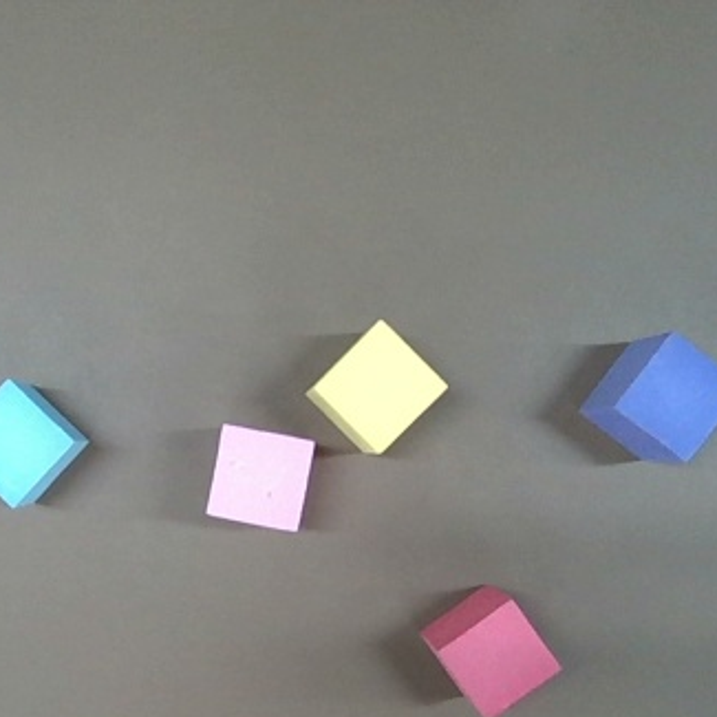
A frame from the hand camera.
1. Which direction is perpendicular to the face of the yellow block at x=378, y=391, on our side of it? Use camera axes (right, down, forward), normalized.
(0.15, -0.09, -0.98)
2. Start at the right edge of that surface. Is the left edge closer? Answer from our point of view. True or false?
true
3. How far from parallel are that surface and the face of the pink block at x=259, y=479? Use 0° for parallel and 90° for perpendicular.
0 degrees
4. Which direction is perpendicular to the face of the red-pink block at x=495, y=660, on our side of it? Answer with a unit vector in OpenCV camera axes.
(0.14, -0.11, -0.98)
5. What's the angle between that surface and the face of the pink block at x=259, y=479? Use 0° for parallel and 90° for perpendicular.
1 degree
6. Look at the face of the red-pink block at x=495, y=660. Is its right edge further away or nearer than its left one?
further away
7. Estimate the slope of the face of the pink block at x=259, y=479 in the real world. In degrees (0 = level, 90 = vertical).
1 degree
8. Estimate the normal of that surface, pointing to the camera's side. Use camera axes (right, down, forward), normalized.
(0.15, -0.08, -0.98)
